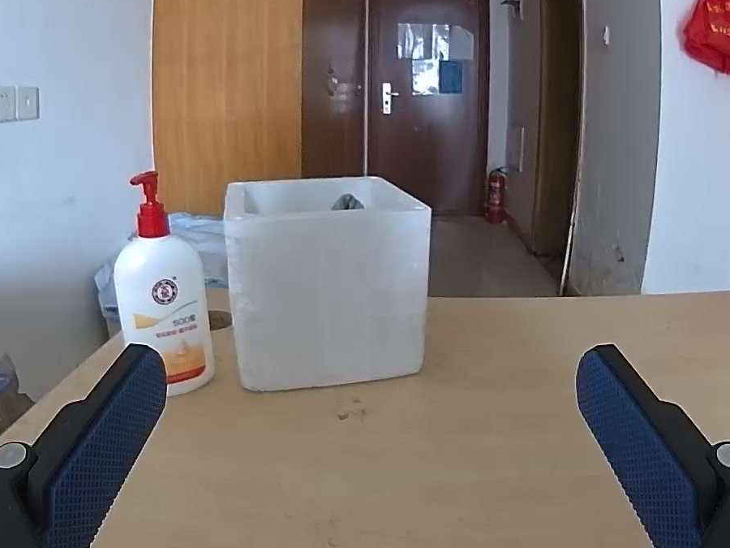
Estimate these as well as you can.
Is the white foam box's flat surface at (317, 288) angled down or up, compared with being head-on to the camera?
Down.

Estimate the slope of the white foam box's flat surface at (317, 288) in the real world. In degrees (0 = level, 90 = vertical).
90°.

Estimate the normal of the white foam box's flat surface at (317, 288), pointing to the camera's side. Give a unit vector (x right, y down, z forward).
x=0.14, y=0.33, z=-0.93

